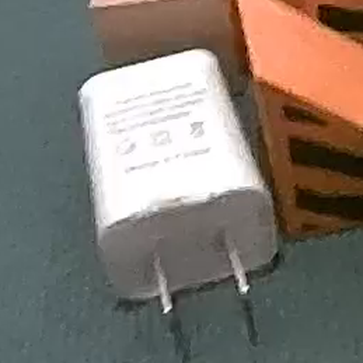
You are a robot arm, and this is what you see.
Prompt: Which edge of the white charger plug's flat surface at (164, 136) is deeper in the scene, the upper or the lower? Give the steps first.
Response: Normal (right, down, forward): (-0.16, -0.70, -0.69)
Result: Upper.

